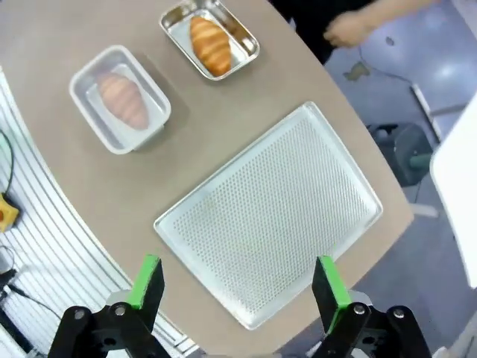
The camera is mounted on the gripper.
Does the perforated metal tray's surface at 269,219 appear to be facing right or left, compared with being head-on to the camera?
Right
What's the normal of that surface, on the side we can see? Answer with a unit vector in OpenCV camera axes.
[0.15, -0.01, -0.99]
